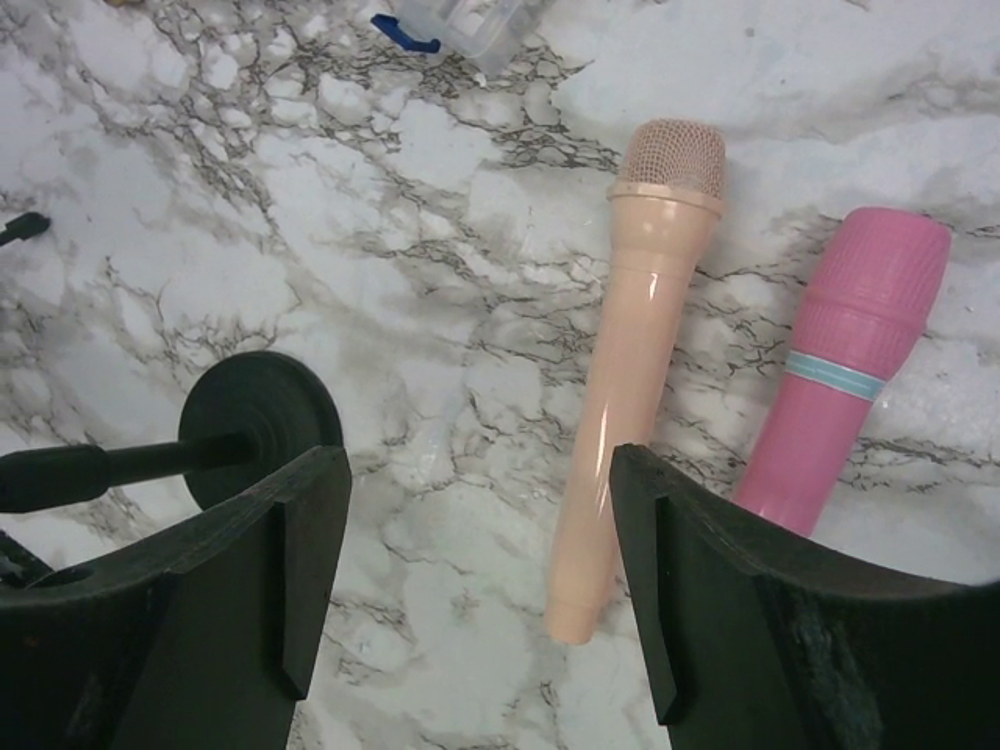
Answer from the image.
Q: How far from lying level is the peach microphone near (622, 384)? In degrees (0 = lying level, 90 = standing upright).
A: 5°
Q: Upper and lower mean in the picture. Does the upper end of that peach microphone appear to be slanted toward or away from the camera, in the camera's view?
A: Toward
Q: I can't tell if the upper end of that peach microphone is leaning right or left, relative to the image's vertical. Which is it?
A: Right
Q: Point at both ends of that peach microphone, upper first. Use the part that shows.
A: (689, 121) and (555, 639)
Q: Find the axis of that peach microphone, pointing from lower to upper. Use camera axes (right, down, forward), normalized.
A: x=0.21, y=-0.96, z=-0.18
